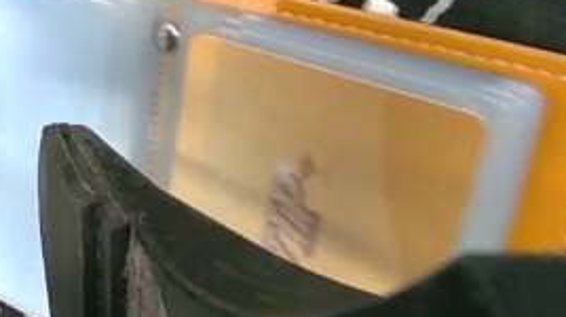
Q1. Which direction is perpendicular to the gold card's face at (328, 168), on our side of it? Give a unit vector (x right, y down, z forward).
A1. (-0.39, 0.38, -0.84)

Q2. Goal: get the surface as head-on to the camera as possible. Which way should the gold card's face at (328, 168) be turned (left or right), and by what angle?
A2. Turn it right by 22°.

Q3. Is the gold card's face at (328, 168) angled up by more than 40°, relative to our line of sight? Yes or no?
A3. No.

